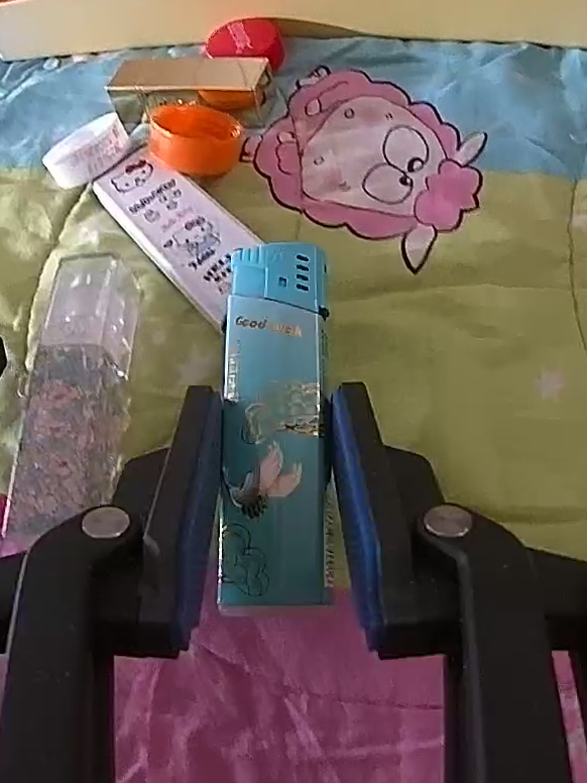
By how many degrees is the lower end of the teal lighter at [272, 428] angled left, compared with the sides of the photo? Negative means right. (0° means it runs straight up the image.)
1
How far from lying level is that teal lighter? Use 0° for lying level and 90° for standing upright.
6°.
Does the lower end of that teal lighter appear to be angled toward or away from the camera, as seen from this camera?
Toward.
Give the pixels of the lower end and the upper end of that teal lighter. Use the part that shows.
[270, 613] and [275, 242]
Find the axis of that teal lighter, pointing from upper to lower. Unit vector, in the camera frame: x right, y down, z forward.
(0.00, 0.95, -0.32)
